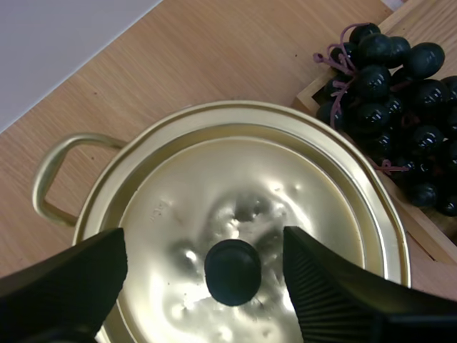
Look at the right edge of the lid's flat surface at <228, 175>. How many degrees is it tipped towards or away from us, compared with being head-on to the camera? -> Towards us by 5 degrees
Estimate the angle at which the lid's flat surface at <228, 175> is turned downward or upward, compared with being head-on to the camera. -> Upward by 8 degrees
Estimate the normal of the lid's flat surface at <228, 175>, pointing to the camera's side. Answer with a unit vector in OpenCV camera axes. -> [-0.08, -0.16, -0.98]
